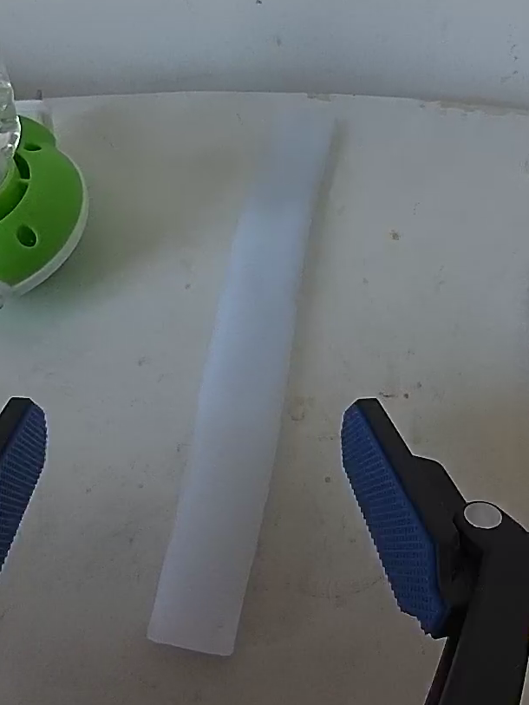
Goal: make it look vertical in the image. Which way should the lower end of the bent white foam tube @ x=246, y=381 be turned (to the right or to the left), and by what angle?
turn it 11 degrees right
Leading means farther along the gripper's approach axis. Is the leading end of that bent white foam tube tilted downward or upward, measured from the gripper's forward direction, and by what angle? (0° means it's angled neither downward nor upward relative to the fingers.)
45 degrees up
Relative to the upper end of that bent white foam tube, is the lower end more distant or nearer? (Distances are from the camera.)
nearer
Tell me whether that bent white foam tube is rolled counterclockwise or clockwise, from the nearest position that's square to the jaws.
CW
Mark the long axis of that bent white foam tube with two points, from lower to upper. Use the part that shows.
x=187, y=649 and x=291, y=109
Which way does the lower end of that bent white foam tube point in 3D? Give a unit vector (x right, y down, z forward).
(-0.16, 0.91, -0.39)
